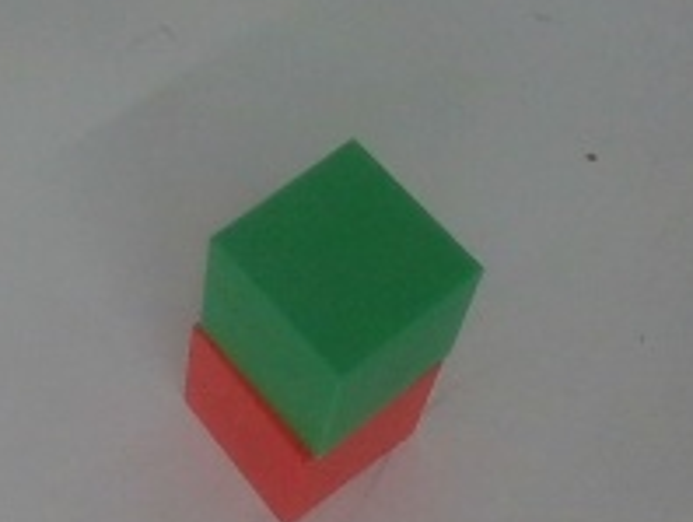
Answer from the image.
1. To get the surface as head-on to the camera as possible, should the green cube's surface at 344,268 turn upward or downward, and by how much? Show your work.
Normal (right, down, forward): x=0.10, y=-0.47, z=-0.88
Result: Turn it down by 28 degrees.
